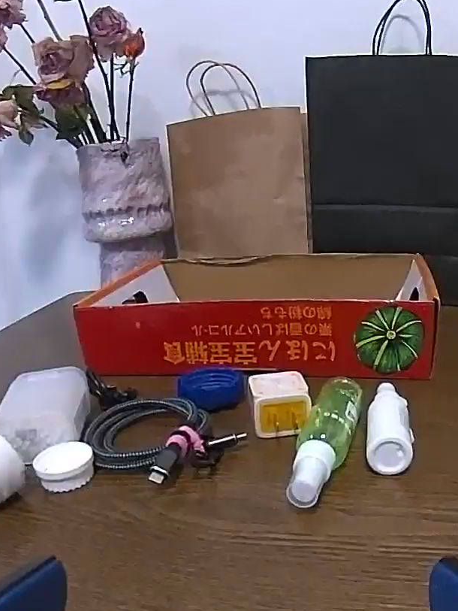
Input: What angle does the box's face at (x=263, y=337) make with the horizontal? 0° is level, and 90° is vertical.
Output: 88°
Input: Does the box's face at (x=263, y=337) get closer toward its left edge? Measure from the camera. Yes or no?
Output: No
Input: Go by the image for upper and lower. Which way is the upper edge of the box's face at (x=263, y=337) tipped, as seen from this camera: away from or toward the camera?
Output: Toward the camera
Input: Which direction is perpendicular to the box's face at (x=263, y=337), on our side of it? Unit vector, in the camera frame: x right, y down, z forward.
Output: x=-0.24, y=0.31, z=-0.92
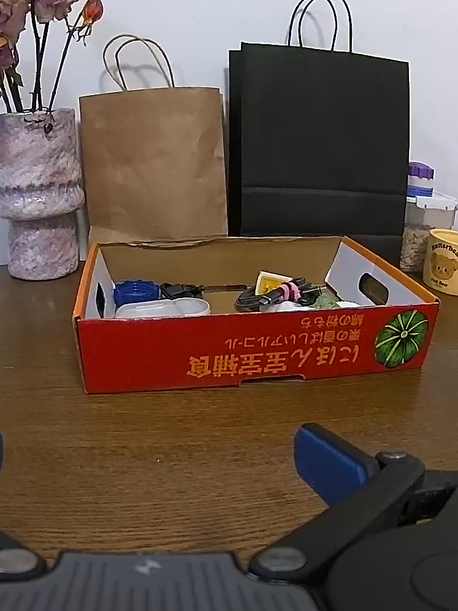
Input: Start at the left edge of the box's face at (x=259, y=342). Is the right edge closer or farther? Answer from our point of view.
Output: Farther
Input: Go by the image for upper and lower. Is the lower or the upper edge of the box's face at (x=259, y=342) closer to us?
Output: The upper edge
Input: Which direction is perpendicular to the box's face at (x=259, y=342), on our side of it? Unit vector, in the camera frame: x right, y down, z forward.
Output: x=0.20, y=0.44, z=-0.88
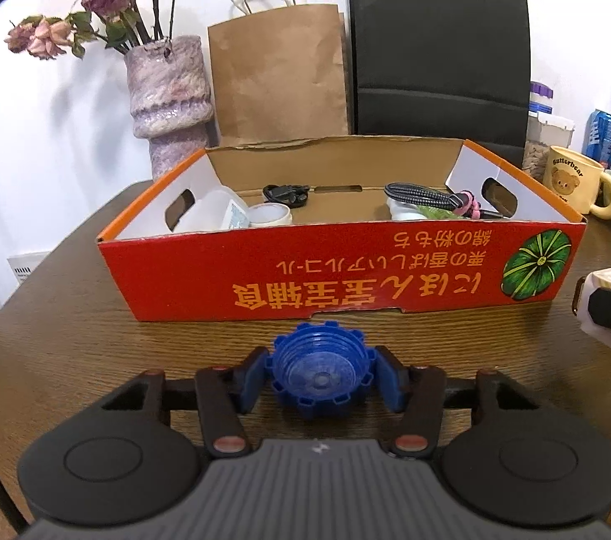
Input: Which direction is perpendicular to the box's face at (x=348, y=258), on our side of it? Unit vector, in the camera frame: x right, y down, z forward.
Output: x=-0.02, y=0.62, z=-0.78
